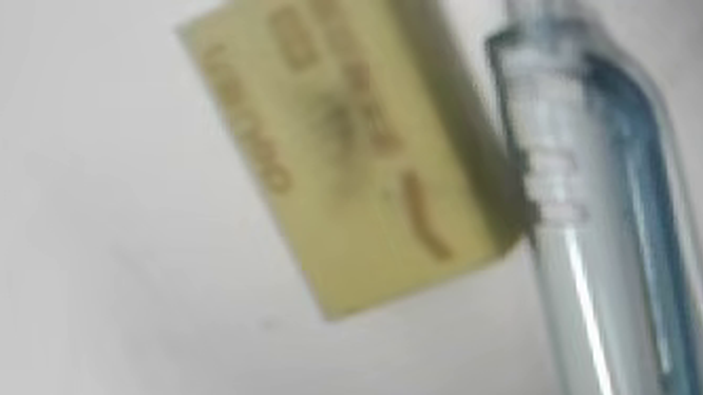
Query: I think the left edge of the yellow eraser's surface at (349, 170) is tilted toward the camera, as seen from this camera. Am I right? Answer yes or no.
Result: No.
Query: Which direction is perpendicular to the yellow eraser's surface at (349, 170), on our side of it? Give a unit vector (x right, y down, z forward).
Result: [-0.35, 0.22, -0.91]
